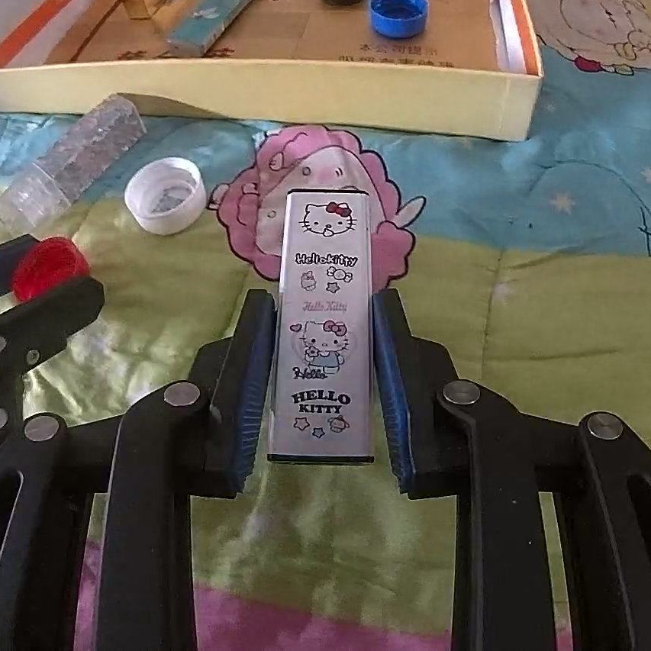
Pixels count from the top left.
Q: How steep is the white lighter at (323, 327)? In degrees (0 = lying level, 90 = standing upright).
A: 4 degrees
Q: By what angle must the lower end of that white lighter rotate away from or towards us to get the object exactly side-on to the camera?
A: turn it away from us by 20 degrees
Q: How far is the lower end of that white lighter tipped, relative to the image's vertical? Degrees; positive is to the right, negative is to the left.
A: -1
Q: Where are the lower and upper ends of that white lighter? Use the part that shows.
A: (322, 463) and (324, 190)
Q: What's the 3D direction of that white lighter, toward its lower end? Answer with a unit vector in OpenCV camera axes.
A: [-0.01, 0.95, -0.32]
